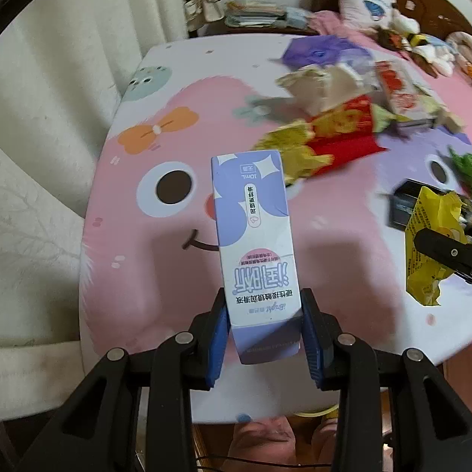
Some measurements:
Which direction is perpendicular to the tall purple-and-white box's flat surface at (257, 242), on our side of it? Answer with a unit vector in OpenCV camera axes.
x=-0.02, y=-0.13, z=-0.99
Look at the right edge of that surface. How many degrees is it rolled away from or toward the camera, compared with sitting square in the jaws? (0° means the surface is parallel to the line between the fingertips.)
4° away.
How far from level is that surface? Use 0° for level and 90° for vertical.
12°.
